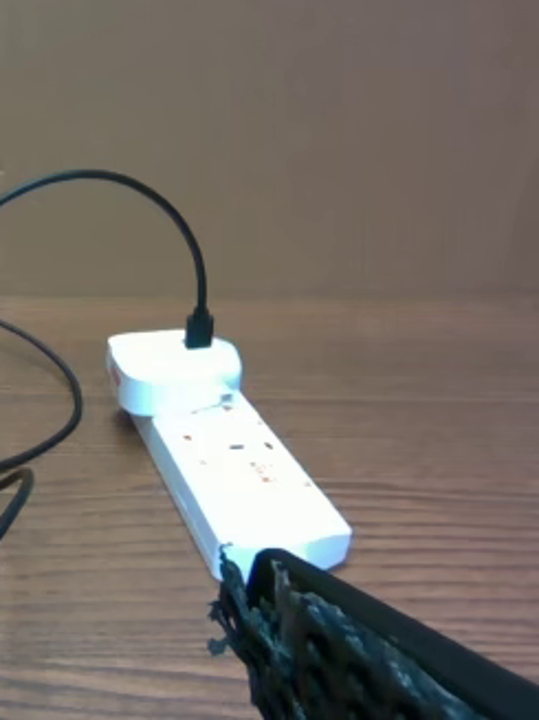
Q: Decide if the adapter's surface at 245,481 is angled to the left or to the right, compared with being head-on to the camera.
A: Right
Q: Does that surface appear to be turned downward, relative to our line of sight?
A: No
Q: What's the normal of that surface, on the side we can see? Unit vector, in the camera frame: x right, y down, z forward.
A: x=0.16, y=-0.87, z=-0.47
